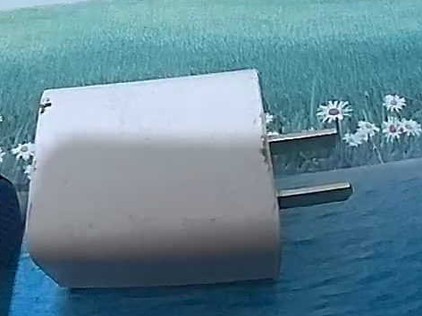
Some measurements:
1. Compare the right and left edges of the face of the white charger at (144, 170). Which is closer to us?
right
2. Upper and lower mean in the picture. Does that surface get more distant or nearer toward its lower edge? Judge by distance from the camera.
nearer
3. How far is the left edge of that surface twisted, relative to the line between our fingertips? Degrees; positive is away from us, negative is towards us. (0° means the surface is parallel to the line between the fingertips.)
3
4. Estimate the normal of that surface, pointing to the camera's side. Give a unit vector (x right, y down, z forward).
x=-0.10, y=-0.41, z=-0.91
